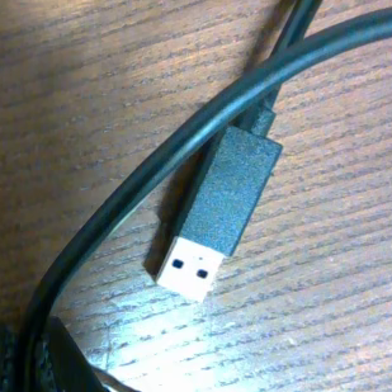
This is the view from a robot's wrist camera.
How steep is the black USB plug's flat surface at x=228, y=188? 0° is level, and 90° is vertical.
7°
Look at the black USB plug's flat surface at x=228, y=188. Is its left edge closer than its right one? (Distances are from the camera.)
Yes
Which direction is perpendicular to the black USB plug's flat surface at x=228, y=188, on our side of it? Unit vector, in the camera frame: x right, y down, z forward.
(0.33, 0.12, -0.94)
